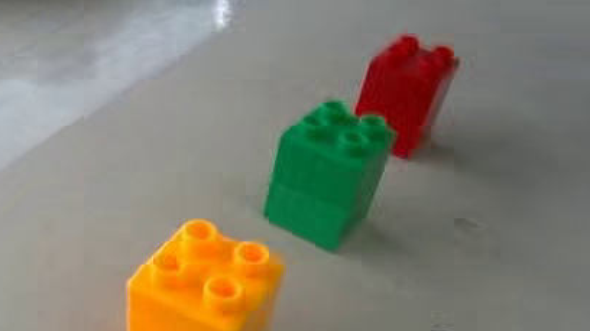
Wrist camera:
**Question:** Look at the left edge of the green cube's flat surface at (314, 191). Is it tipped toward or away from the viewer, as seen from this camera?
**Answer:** Away.

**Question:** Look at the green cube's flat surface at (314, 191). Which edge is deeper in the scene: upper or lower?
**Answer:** Lower.

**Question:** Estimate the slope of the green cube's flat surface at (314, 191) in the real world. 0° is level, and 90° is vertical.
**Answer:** 83 deg.

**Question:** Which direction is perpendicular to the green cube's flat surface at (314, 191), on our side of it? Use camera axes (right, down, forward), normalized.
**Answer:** [-0.39, 0.31, -0.86]

